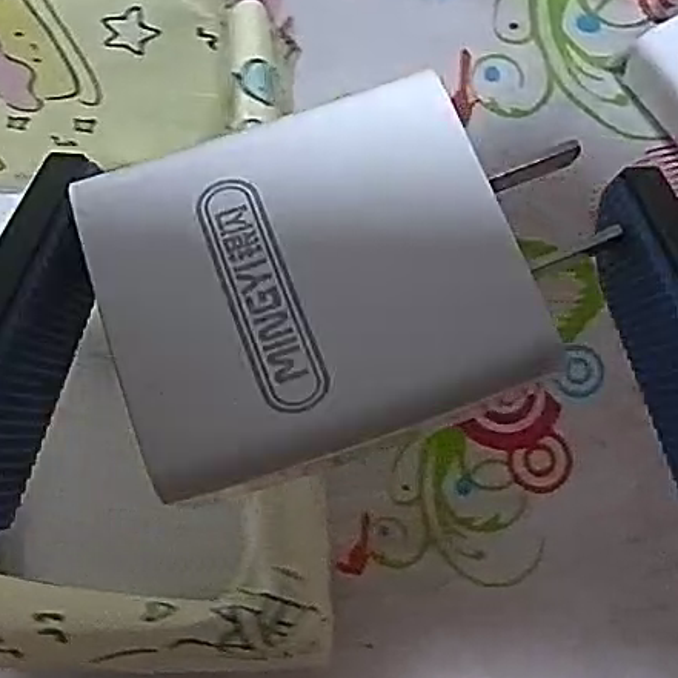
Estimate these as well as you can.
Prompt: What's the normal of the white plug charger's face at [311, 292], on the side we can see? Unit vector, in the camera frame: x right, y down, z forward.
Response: [-0.01, -0.19, -0.98]

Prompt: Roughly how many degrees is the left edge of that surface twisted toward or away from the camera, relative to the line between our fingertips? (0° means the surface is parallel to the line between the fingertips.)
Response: away by 1 degree

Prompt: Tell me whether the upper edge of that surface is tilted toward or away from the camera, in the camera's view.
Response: away

